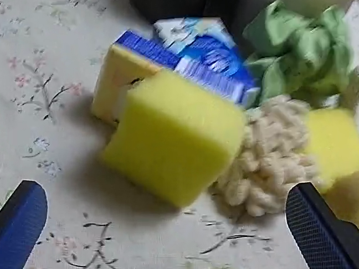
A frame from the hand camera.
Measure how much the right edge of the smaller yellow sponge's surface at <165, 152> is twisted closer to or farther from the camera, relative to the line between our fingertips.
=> 27 degrees closer to the camera
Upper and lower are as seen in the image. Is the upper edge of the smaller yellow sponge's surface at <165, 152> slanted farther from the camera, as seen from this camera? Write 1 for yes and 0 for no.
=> 0
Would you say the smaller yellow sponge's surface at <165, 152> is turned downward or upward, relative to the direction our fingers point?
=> Downward
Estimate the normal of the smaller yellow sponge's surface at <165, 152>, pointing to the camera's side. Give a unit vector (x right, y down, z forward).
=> (-0.42, 0.61, -0.68)
